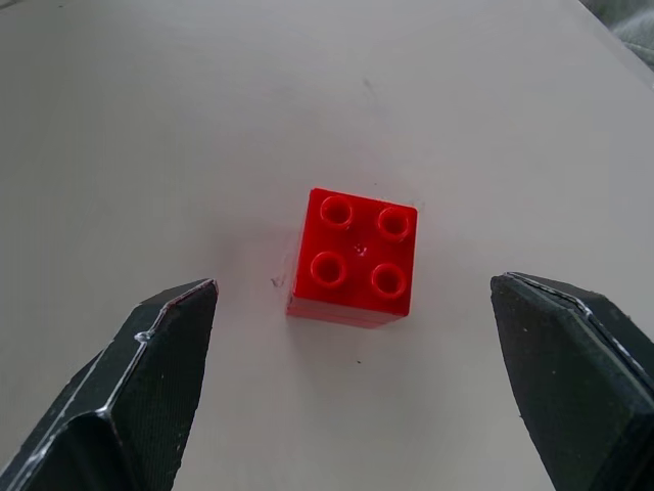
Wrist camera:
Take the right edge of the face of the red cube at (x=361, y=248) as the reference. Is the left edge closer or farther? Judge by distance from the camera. closer
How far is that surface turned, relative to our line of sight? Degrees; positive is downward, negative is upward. -17
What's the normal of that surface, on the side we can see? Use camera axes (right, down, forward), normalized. [0.12, -0.29, -0.95]
